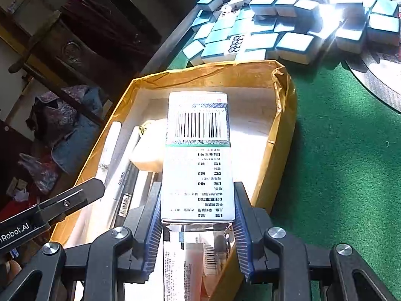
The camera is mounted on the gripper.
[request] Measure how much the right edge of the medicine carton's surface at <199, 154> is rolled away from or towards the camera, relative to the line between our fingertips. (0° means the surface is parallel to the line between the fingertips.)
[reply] towards the camera by 1°
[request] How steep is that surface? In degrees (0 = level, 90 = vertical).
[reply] 31°
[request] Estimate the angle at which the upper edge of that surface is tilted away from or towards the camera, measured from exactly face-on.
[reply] away from the camera by 26°
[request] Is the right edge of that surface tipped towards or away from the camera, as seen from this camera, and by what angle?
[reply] away from the camera by 1°
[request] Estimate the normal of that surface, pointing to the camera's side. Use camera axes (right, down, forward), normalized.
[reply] (0.01, -0.45, -0.89)
